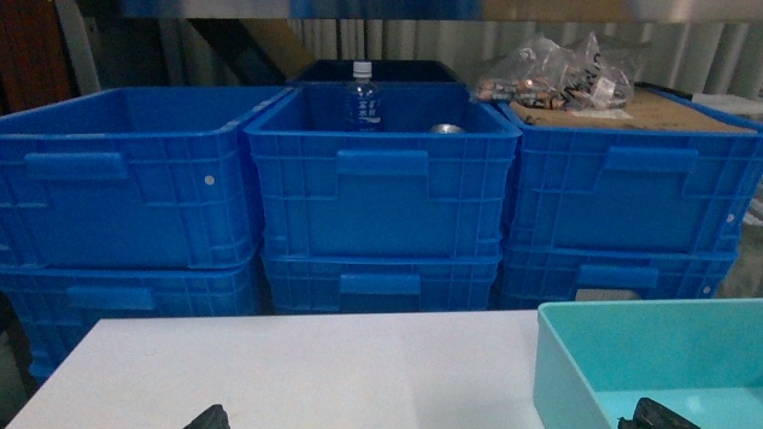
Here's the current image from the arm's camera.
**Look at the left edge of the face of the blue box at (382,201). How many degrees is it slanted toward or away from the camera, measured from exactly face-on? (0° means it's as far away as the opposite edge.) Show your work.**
Normal (right, down, forward): (0.00, 0.39, -0.92)
Result: 0°

